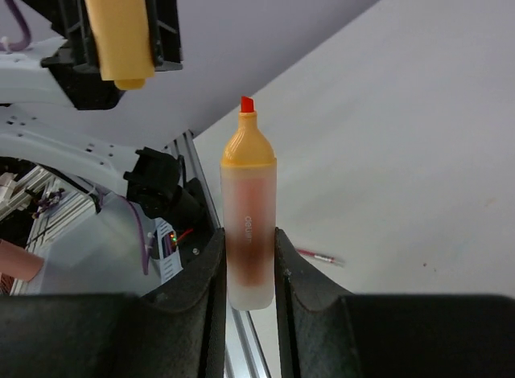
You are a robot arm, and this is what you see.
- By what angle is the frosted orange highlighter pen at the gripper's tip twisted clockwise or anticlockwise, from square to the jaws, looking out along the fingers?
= clockwise by 1 degree
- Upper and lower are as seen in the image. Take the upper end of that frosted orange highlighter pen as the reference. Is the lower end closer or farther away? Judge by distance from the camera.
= farther away
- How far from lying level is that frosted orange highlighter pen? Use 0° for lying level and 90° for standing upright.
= 48 degrees
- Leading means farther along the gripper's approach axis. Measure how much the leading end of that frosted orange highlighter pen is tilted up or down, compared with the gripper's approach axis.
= up by 59 degrees
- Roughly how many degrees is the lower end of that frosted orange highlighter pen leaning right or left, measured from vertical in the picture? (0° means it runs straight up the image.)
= 0 degrees
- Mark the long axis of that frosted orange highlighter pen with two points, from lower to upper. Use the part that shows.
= (250,310) and (249,96)
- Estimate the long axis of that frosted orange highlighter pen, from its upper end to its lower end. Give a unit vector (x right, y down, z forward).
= x=-0.01, y=0.95, z=0.30
